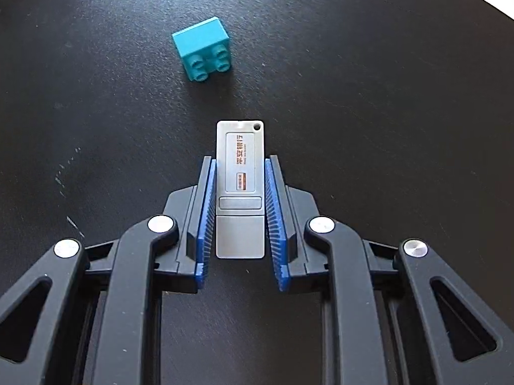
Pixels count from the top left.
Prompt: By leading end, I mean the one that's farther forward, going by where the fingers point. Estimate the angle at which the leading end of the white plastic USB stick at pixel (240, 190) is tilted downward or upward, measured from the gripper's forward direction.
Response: Up by 54 degrees

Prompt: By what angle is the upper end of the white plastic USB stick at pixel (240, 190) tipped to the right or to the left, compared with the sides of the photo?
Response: Left by 1 degree

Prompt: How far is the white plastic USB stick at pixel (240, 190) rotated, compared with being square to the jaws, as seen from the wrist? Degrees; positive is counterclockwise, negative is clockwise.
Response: 2

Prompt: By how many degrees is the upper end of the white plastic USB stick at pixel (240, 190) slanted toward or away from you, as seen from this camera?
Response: Away by 3 degrees

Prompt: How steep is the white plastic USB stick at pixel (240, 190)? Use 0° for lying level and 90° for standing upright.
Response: 5 degrees

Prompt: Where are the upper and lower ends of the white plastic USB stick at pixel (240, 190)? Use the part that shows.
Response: (238, 120) and (242, 258)

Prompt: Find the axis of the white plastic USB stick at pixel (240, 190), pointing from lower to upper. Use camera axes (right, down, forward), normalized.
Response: [-0.04, -1.00, 0.03]

